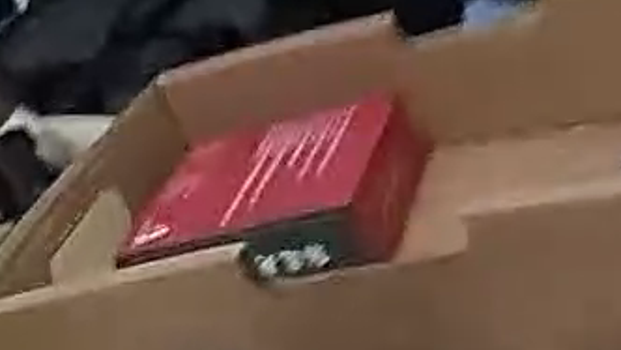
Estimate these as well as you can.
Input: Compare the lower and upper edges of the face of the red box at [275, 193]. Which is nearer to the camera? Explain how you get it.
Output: Normal (right, down, forward): (-0.34, -0.86, -0.37)
Result: lower
